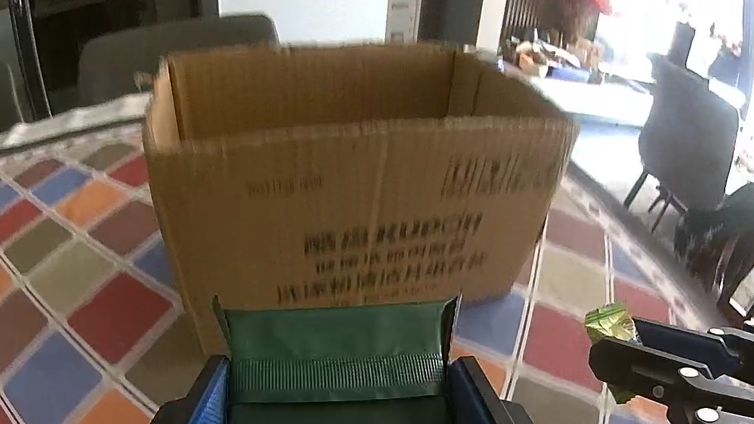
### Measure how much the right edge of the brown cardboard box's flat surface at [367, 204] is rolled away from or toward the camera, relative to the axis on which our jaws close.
16° away

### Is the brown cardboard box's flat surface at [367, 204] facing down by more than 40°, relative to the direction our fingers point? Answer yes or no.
no

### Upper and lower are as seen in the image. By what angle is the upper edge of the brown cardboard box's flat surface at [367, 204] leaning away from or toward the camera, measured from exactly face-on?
39° toward

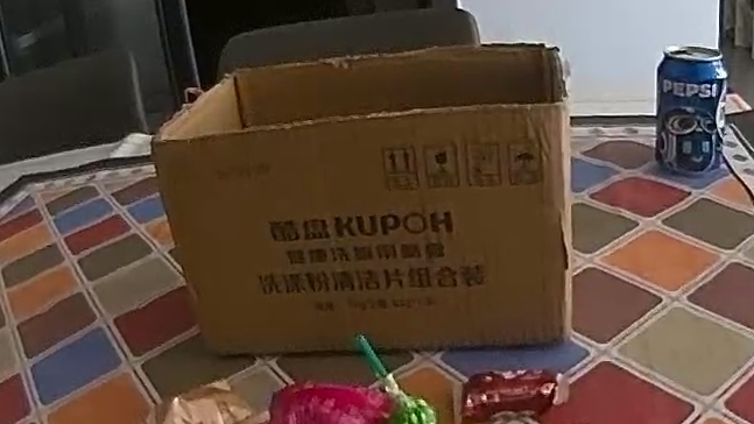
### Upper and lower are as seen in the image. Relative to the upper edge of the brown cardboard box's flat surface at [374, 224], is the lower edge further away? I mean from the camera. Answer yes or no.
yes

